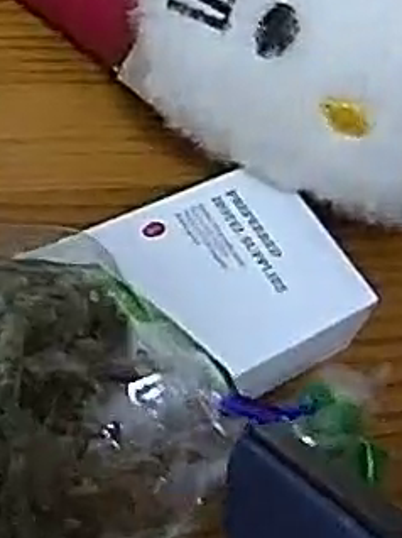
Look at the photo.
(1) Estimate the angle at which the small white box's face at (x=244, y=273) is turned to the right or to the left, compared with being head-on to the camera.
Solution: Right by 23 deg.
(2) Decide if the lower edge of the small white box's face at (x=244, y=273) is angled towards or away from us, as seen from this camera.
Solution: Towards.
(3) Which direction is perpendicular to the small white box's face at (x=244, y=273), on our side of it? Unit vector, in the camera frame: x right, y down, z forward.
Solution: x=0.33, y=-0.42, z=-0.84
